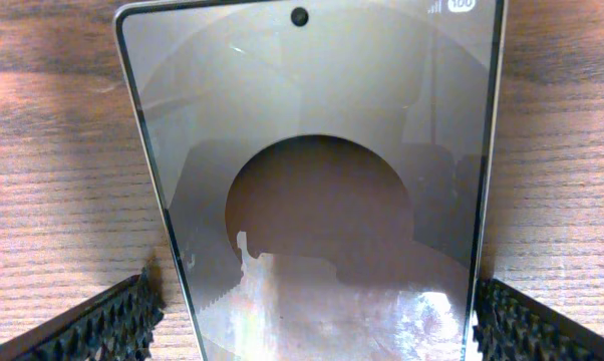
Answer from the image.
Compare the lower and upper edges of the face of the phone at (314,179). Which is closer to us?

Upper

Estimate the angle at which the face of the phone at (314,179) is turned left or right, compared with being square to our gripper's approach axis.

Left by 3 deg

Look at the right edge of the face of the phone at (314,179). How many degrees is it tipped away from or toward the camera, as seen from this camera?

Toward by 5 deg

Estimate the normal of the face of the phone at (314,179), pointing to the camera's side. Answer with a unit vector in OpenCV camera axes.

[-0.12, 0.37, -0.92]

